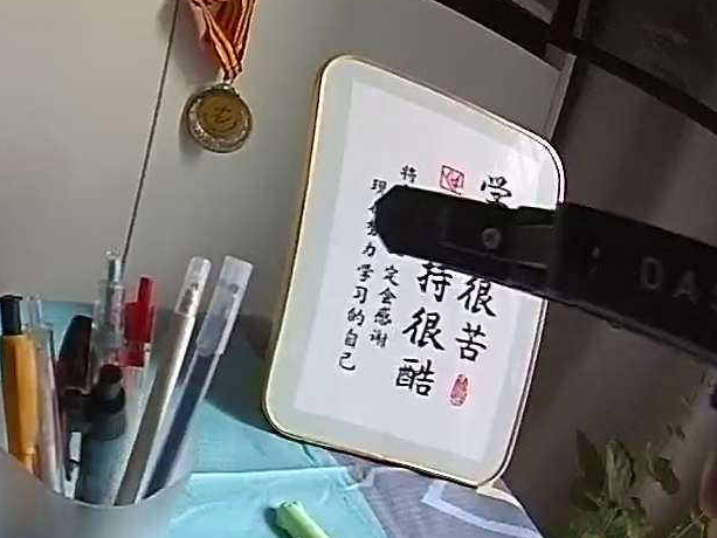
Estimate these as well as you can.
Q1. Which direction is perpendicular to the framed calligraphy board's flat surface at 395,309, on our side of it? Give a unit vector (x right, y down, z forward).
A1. (0.40, 0.00, -0.92)

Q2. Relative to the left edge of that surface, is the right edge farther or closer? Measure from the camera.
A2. Farther

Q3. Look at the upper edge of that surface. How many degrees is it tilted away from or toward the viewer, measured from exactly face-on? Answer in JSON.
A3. {"direction": "toward", "degrees": 4}

